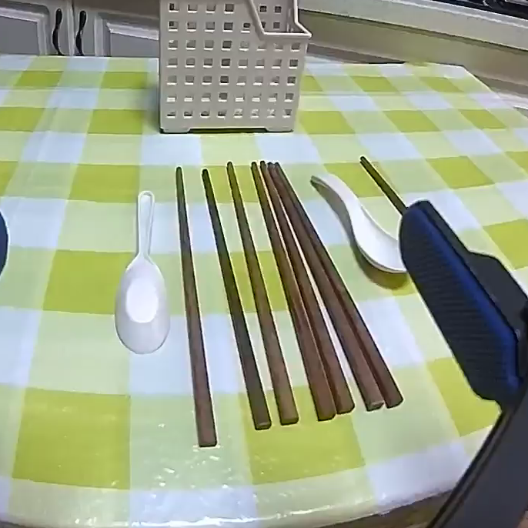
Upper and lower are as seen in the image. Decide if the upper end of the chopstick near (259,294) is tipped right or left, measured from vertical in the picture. Left
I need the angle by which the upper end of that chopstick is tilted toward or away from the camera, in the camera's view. 44° away from the camera
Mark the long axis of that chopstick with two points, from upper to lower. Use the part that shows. (228,162) and (290,424)
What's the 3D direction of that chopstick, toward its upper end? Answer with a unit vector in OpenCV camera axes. [-0.19, -0.70, 0.69]
